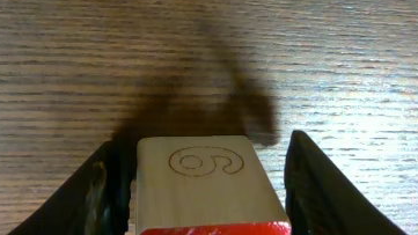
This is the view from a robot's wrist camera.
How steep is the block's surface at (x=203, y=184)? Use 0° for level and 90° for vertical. 87 degrees
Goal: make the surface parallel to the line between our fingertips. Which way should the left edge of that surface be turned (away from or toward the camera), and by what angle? turn it away from the camera by 2 degrees
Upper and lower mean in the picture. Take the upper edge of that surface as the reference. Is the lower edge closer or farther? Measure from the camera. closer
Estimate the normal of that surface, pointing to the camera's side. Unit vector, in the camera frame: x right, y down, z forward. x=0.05, y=-0.85, z=-0.52
